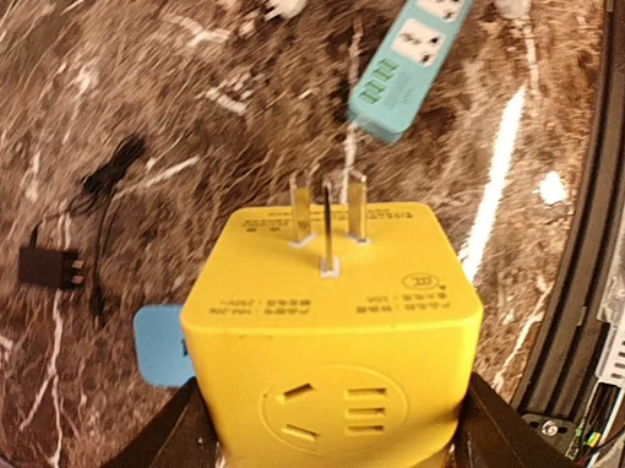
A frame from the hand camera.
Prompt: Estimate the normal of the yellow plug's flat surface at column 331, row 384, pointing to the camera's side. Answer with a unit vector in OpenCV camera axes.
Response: x=-0.04, y=0.39, z=-0.92

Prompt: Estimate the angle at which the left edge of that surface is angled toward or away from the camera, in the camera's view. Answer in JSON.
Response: {"direction": "none", "degrees": 0}

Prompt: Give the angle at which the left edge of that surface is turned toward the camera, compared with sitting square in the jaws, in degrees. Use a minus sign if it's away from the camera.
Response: 0

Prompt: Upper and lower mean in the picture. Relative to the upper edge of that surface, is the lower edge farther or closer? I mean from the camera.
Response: farther

